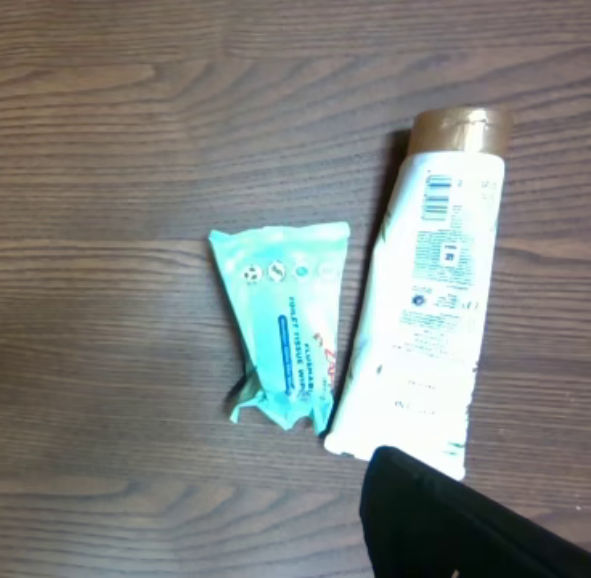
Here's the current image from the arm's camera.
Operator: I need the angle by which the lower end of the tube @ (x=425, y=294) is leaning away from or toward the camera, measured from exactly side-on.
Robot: Away from the camera by 1 deg.
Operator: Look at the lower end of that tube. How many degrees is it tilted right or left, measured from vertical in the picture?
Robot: Left by 12 deg.
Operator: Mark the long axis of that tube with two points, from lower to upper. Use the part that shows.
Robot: (x=388, y=470) and (x=463, y=106)
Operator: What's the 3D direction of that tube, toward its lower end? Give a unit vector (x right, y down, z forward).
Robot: x=-0.16, y=0.99, z=0.04
